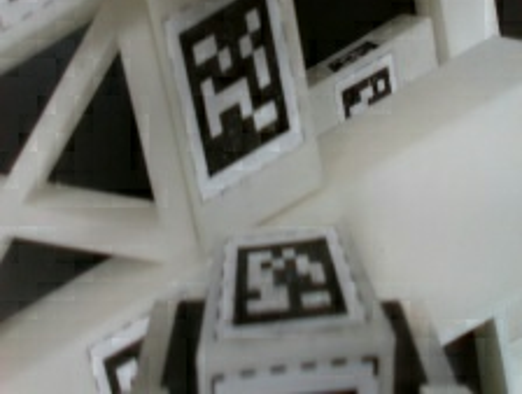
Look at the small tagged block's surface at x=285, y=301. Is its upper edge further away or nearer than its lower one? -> Further away.
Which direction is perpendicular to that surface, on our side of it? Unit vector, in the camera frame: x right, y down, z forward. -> (-0.05, -0.95, -0.30)
